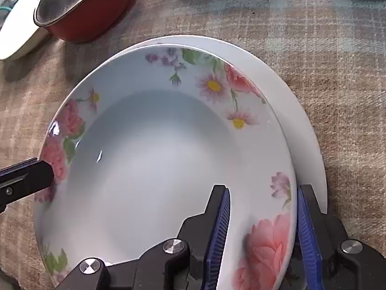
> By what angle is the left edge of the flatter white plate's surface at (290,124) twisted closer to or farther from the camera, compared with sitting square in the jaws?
4° farther from the camera
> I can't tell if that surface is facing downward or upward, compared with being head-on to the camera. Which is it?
upward
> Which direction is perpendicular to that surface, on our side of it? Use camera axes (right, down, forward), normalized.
x=-0.28, y=-0.32, z=-0.90
